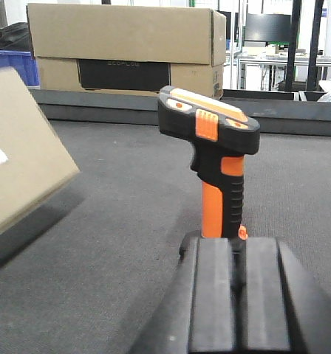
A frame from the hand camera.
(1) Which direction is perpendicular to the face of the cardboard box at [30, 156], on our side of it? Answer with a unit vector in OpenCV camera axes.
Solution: (0.89, -0.20, -0.41)
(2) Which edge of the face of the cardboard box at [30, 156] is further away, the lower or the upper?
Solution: The upper edge.
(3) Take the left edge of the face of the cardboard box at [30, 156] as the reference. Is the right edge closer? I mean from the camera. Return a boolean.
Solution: False
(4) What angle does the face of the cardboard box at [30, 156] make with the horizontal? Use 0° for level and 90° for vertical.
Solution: 73°.
